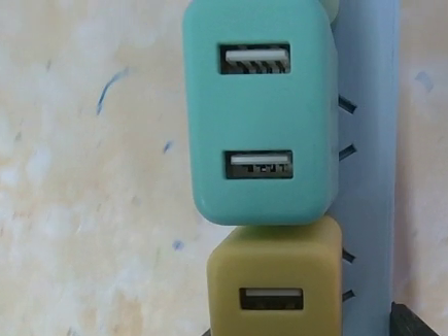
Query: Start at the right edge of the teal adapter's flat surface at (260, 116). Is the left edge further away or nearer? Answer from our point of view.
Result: Further away
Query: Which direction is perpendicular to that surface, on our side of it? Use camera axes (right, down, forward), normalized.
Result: (-0.25, 0.03, -0.97)
